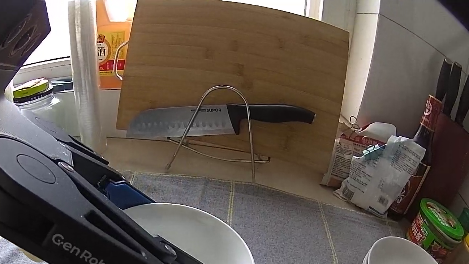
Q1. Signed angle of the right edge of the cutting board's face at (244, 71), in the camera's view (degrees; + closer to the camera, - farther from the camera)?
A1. 1

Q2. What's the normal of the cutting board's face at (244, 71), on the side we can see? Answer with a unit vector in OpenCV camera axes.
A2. [-0.05, -0.02, -1.00]

